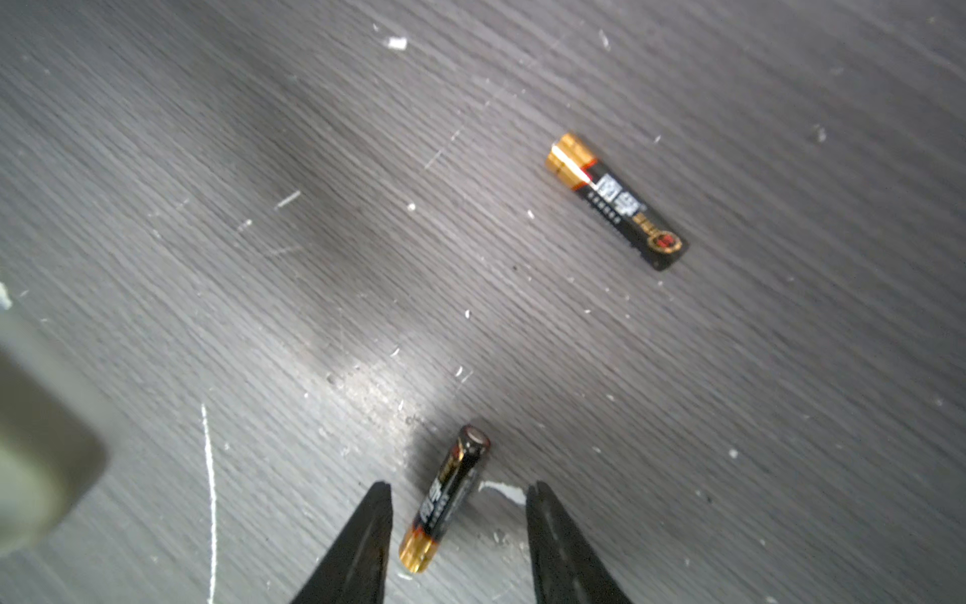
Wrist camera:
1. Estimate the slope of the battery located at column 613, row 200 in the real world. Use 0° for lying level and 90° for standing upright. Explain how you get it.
Ends: left column 553, row 144; right column 676, row 259
Axis, right to left (right, down, forward): x=-0.72, y=-0.69, z=0.05
Up: x=-0.08, y=0.04, z=-1.00
Result: 1°
